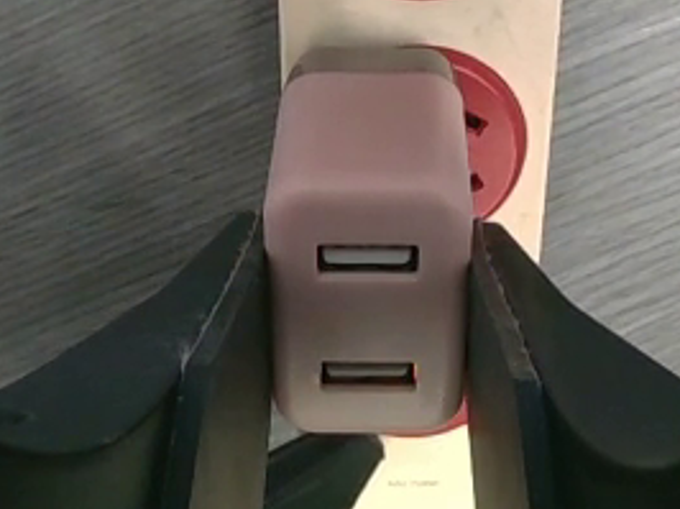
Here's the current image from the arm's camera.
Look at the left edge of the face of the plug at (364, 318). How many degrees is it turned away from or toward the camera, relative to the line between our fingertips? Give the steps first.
Normal (right, down, forward): (-0.08, 0.47, -0.88)
Line between the fingertips: (1.00, 0.01, -0.05)
Result: 2 degrees away

